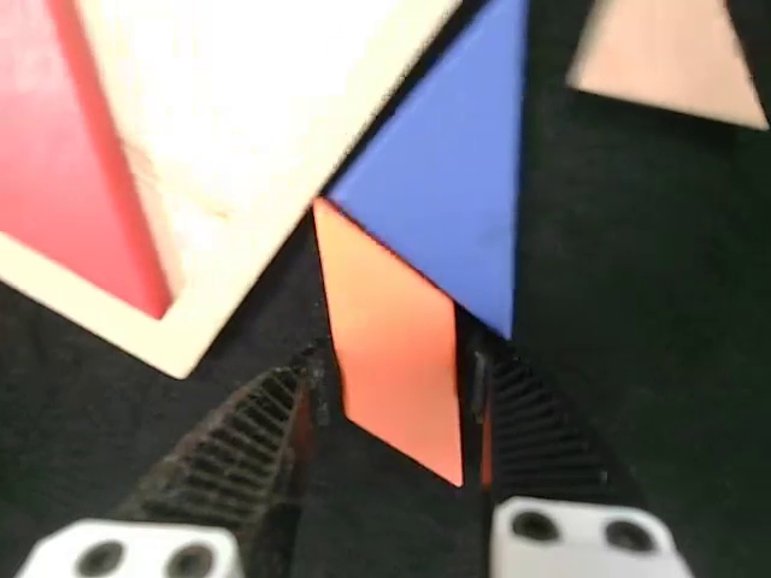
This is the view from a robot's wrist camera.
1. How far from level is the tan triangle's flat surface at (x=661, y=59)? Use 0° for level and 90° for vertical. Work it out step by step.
Normal (right, down, forward): [0.01, 0.39, -0.92]
Up: [0.02, 0.40, -0.92]
Result: 1°
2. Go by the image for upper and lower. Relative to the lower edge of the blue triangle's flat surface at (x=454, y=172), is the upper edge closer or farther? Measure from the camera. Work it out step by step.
Normal (right, down, forward): [0.05, 0.43, -0.90]
Result: closer
